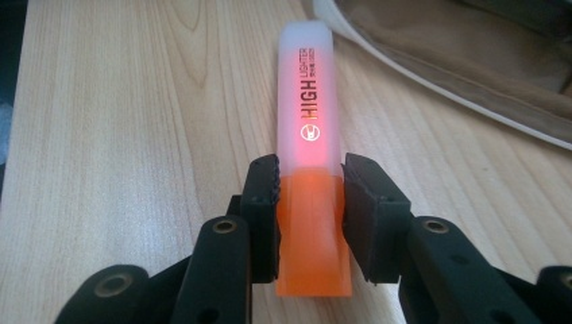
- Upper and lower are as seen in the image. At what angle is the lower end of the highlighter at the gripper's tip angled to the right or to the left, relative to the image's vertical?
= 2 degrees right
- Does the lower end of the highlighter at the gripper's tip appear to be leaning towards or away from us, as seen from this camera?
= Towards
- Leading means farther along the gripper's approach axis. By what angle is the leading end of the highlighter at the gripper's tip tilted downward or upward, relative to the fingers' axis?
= 44 degrees up
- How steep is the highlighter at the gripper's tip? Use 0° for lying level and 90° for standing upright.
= 5 degrees
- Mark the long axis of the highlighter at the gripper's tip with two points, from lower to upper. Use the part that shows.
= [313, 296] and [305, 21]
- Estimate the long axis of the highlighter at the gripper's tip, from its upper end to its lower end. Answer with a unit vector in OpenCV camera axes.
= [-0.01, 0.88, -0.47]
